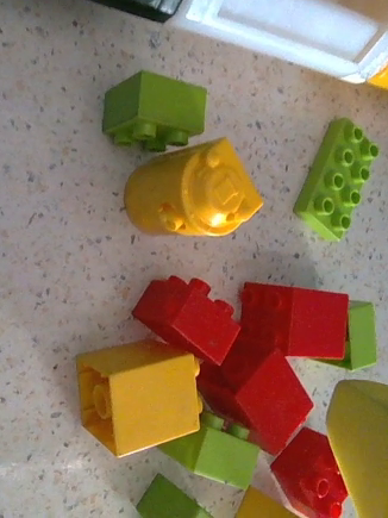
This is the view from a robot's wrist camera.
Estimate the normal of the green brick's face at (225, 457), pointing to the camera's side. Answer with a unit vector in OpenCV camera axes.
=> [0.60, -0.01, -0.80]
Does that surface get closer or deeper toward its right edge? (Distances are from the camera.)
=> Deeper
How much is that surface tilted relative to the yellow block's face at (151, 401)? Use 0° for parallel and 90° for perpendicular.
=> 1 degree
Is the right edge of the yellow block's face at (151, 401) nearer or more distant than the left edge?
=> More distant
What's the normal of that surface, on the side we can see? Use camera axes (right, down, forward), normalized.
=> [0.59, 0.00, -0.81]
